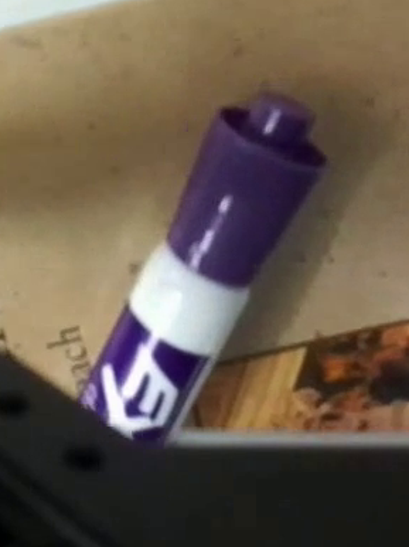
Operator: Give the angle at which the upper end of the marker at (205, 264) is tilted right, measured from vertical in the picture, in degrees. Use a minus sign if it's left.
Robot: 26
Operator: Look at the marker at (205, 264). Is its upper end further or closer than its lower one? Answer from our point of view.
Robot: closer
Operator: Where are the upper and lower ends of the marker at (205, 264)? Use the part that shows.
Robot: (286, 98) and (122, 433)
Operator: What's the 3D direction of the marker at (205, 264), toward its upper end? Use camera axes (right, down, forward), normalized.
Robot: x=0.42, y=-0.83, z=-0.36
